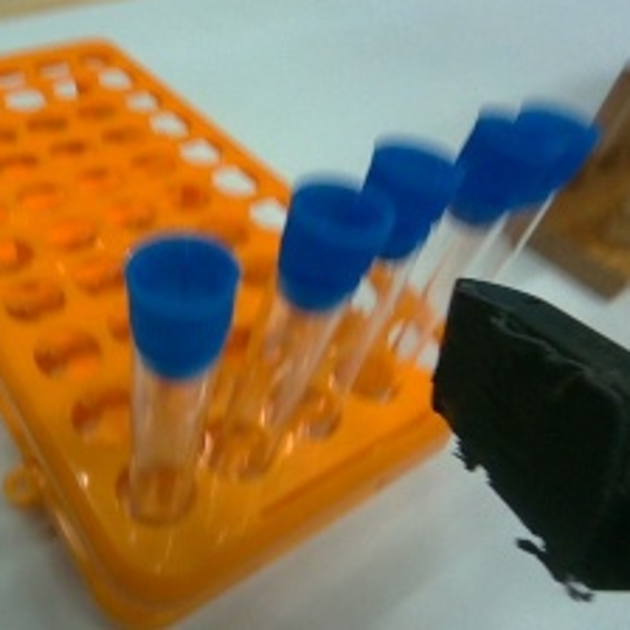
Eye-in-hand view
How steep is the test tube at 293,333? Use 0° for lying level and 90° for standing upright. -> 86°.
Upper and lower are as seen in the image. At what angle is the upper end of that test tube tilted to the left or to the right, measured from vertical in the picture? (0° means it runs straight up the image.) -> 22° right.
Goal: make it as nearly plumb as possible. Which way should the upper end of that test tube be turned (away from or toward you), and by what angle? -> Turn it 3° away from me.
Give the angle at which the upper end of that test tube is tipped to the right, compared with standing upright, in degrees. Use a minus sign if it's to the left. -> 2
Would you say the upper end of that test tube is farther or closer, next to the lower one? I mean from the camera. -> Closer.
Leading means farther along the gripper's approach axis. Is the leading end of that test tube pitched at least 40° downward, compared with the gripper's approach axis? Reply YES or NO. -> YES
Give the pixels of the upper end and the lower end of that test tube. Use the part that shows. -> 351,187 and 236,478
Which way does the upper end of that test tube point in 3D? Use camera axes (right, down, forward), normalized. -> [0.26, -0.62, -0.74]
